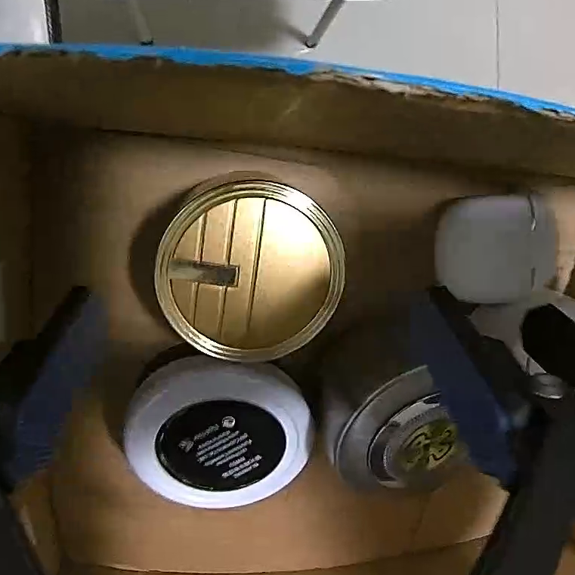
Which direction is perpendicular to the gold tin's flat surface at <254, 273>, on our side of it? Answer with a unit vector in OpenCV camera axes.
(0.19, 0.34, -0.92)
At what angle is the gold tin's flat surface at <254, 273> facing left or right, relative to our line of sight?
Right by 7°.
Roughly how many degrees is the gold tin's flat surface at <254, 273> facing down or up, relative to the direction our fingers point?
Up by 11°.
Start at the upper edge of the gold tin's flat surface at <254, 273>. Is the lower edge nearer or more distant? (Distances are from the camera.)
More distant.
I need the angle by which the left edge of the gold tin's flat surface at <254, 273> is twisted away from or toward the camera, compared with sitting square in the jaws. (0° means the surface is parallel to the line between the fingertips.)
Toward by 7°.
